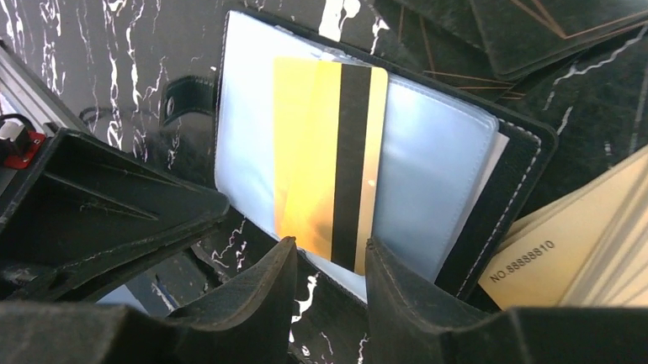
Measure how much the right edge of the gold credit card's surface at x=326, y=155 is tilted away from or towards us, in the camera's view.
towards by 40°
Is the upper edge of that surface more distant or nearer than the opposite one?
nearer
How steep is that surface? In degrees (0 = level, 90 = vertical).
1°
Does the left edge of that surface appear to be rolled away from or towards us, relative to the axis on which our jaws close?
away
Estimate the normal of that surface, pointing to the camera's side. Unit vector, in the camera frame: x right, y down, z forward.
[-0.64, 0.24, -0.73]
